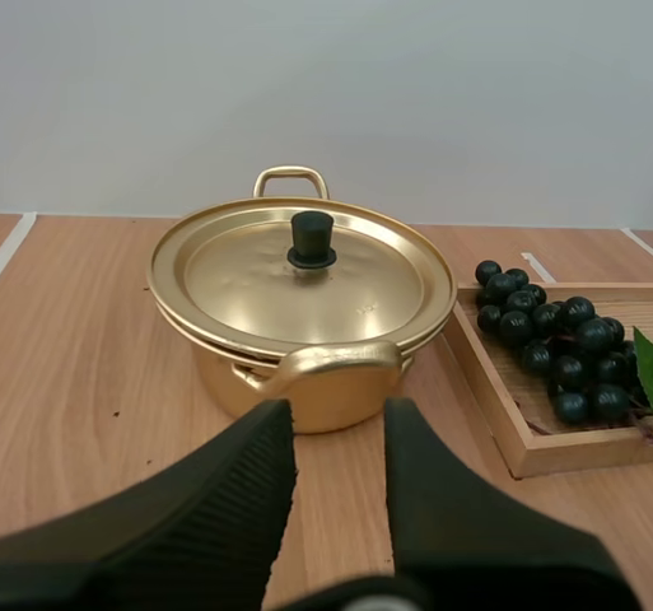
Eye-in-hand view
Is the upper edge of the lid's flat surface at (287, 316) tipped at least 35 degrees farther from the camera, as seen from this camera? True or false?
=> true
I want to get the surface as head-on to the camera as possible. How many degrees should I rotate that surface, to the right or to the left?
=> turn it left by 2 degrees
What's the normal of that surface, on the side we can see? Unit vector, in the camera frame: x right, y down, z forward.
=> (0.07, -0.81, -0.58)
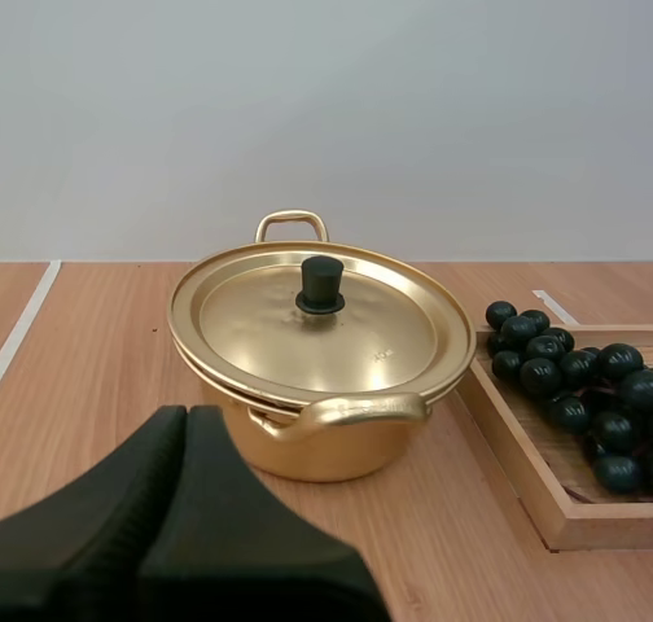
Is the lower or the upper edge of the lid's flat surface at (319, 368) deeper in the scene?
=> upper
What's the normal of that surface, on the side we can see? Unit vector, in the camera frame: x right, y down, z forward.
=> (0.12, -0.84, -0.52)
